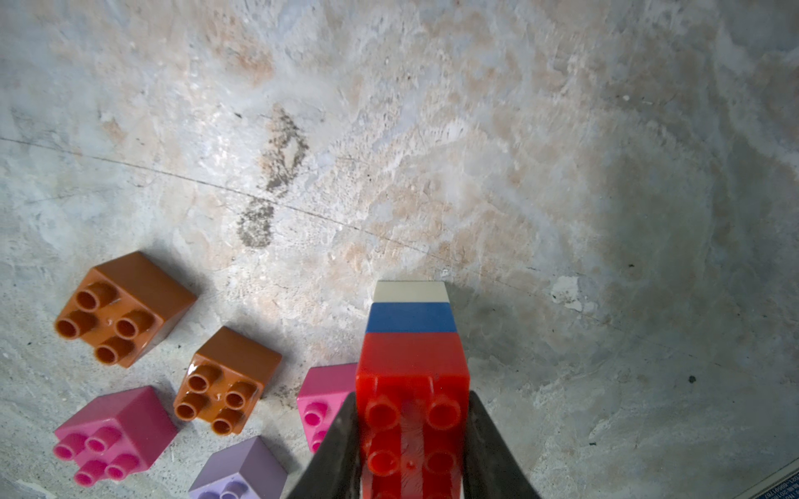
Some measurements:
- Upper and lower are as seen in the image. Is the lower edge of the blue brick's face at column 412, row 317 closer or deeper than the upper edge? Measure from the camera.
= Closer
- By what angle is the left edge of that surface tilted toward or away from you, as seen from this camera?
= 2° toward me
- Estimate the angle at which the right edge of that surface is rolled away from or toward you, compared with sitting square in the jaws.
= 0°
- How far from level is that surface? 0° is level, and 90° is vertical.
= 89°
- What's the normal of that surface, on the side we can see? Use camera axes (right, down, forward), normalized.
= x=0.00, y=-0.95, z=-0.31
